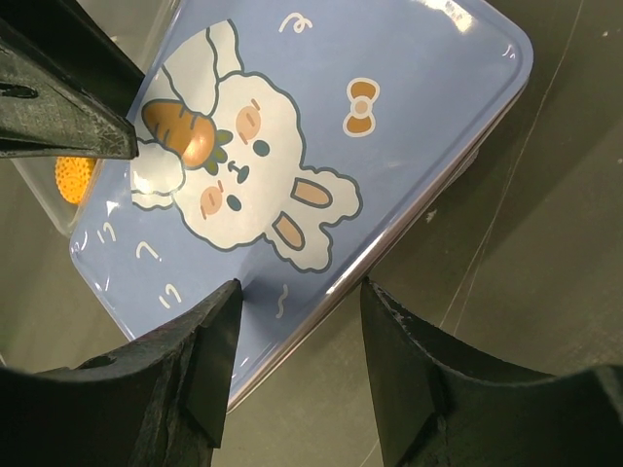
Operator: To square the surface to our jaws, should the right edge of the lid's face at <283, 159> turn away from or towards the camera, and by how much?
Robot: turn it away from the camera by 23 degrees
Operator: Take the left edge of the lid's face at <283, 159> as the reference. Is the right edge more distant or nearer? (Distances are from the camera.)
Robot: nearer
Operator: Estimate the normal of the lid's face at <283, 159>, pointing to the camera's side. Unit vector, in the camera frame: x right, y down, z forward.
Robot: (-0.38, 0.11, -0.92)
